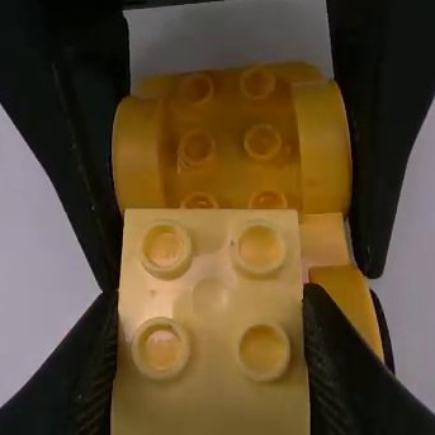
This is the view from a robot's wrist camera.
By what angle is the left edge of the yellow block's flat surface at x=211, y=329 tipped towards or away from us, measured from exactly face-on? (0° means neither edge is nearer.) Away from us by 1°.
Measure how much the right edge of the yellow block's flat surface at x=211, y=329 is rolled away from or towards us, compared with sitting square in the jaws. Towards us by 1°.
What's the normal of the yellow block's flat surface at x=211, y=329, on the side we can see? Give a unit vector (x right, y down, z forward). x=-0.01, y=-0.29, z=-0.96
